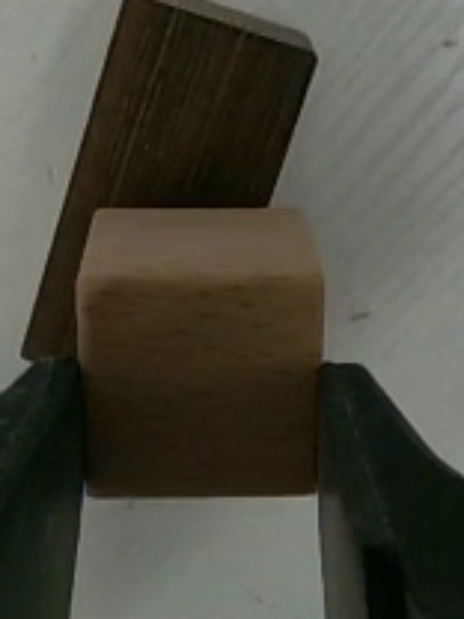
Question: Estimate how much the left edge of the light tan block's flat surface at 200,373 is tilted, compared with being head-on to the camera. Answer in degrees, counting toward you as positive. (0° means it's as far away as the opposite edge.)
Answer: 2

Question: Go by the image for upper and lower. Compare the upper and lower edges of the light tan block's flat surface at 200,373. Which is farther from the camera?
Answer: lower

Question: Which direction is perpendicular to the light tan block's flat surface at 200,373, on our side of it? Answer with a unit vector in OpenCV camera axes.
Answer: [0.06, 0.25, -0.97]

